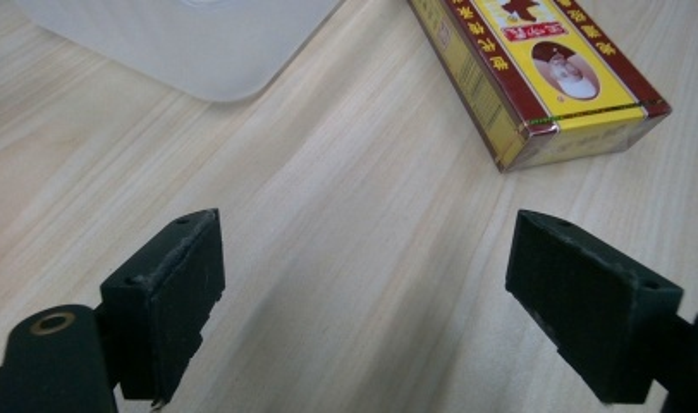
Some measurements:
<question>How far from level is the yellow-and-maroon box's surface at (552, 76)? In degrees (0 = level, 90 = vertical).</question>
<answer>1°</answer>
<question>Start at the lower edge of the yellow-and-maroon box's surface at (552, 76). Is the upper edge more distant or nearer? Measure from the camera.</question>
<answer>more distant</answer>
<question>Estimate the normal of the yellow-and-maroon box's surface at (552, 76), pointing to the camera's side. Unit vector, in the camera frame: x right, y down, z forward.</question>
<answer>x=0.07, y=-0.48, z=-0.87</answer>
